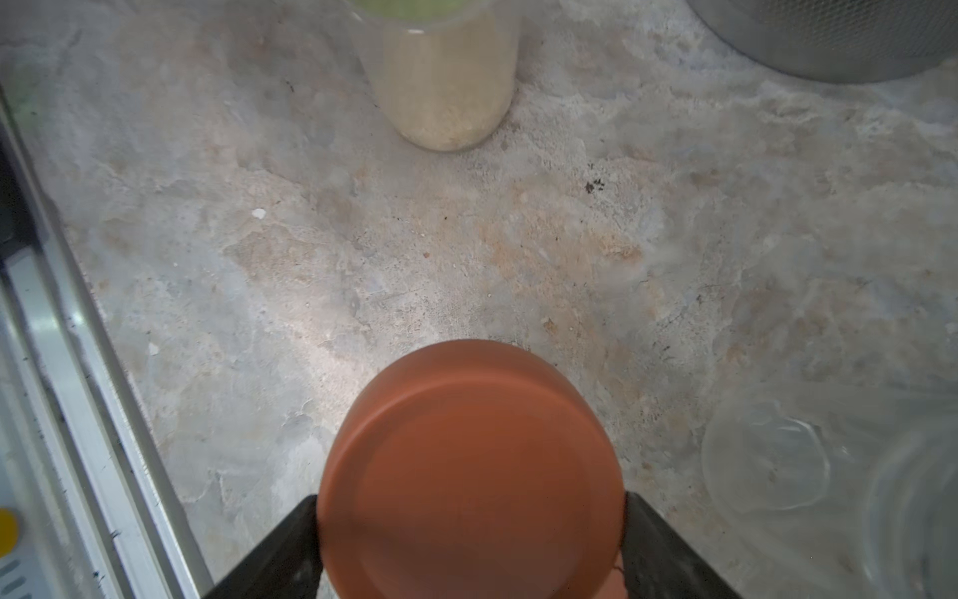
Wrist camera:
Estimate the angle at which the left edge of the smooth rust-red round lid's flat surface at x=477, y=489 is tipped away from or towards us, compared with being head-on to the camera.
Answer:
4° towards
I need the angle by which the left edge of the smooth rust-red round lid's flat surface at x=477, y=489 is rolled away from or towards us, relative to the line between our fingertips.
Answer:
1° towards
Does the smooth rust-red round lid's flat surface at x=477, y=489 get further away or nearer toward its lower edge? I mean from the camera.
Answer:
further away
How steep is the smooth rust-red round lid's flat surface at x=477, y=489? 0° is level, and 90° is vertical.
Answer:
18°
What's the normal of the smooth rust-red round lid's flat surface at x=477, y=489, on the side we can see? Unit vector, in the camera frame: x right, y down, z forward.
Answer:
(0.06, 0.17, -0.98)
